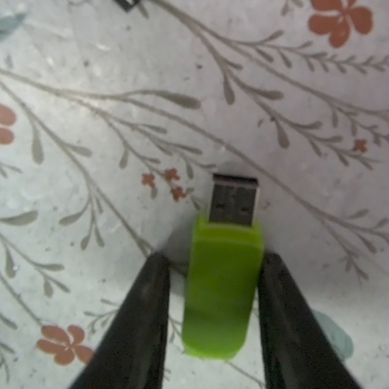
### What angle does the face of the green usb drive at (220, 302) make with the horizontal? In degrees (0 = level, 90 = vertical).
2 degrees.

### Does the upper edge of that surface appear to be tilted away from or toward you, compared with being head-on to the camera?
Toward me.

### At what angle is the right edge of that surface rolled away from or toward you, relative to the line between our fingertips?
0 degrees.

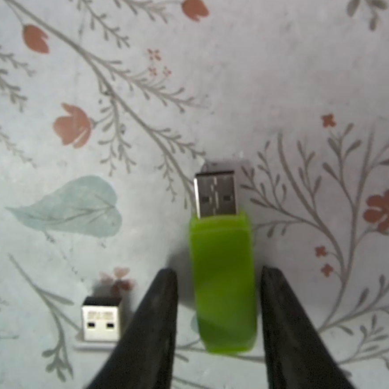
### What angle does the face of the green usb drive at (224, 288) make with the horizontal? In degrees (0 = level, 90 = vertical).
2 degrees.

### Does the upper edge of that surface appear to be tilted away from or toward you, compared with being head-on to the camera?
Toward me.

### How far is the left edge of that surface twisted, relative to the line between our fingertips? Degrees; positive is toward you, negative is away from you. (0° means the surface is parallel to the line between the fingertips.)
3

